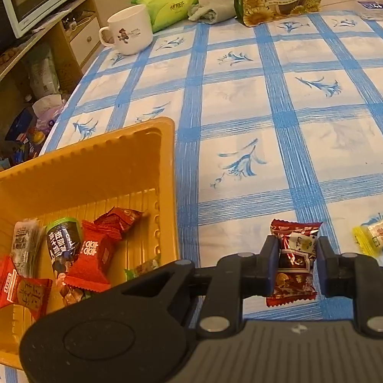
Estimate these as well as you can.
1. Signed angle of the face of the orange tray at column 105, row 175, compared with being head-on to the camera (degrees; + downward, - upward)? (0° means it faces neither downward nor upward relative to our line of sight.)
38
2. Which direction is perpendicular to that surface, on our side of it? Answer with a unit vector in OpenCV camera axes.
x=-0.03, y=0.63, z=-0.77
